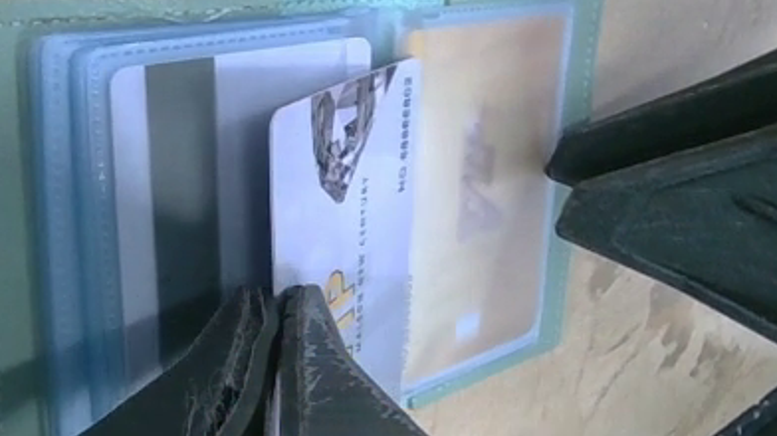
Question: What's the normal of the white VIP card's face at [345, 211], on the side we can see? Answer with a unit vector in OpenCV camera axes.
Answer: (0.76, 0.24, -0.61)

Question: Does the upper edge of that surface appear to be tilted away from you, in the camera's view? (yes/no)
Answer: no

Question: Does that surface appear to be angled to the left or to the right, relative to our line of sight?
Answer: to the right

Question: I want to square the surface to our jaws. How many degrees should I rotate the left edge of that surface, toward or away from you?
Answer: turn it away from me by 45°

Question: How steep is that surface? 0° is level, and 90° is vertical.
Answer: 7°

